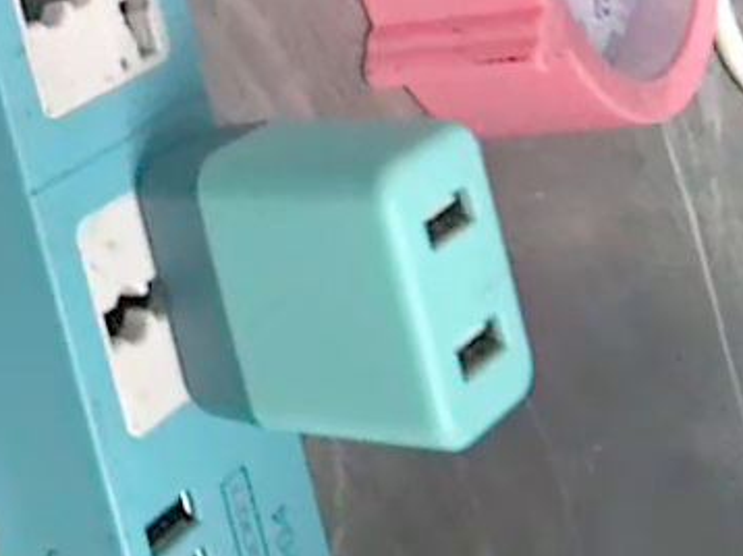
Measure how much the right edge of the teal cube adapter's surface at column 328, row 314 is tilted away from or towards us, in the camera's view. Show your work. Normal (right, down, forward): x=-0.35, y=0.38, z=-0.86
Result: 24 degrees towards
